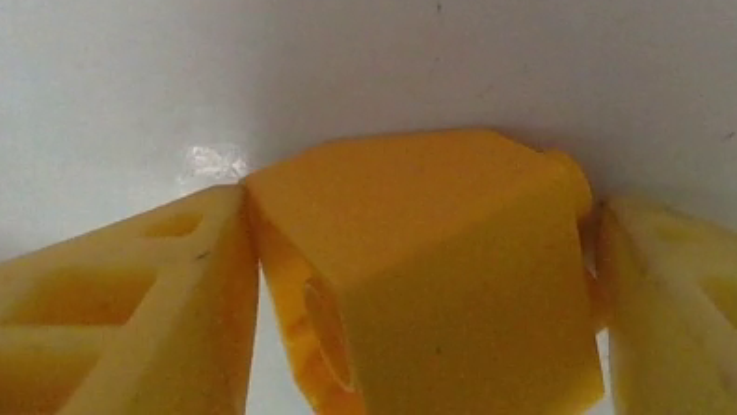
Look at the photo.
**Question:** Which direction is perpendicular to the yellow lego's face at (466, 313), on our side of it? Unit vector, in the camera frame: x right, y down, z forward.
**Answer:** [0.37, 0.32, -0.87]

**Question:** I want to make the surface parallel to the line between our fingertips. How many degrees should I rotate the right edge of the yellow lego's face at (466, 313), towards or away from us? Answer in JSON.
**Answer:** {"turn": "towards", "degrees": 26}

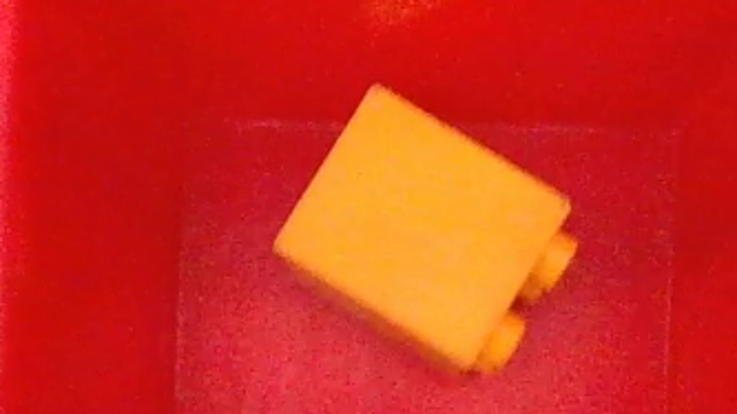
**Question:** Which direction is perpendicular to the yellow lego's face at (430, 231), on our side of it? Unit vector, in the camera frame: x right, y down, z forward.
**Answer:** [-0.04, -0.23, -0.97]

